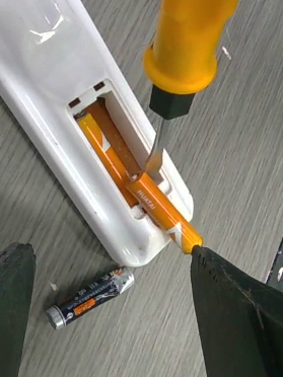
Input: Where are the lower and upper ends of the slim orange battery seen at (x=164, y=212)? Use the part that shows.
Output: (x=195, y=249) and (x=133, y=176)
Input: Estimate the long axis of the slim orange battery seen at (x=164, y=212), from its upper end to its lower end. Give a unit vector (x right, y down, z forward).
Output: (0.61, 0.73, 0.31)
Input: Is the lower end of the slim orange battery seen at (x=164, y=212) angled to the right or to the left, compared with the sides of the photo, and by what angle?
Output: To the right by 40 degrees.
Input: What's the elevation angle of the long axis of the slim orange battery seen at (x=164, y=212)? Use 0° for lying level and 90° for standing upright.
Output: 4 degrees.
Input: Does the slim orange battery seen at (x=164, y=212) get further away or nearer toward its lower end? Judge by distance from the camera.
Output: Further away.
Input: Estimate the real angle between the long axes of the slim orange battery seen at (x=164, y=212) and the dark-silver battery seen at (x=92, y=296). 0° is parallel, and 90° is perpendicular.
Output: 67 degrees.
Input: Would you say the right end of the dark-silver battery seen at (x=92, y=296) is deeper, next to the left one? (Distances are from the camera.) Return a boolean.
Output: True
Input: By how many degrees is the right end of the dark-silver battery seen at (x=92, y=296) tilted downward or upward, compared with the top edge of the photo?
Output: Upward by 30 degrees.
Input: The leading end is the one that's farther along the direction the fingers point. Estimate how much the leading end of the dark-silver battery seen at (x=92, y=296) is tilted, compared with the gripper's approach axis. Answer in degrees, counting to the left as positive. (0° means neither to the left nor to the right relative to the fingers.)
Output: -53
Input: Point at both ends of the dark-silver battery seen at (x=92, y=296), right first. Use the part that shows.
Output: (x=133, y=272) and (x=49, y=321)
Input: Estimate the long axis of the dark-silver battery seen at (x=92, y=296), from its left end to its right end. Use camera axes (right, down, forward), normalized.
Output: (0.76, -0.34, 0.55)
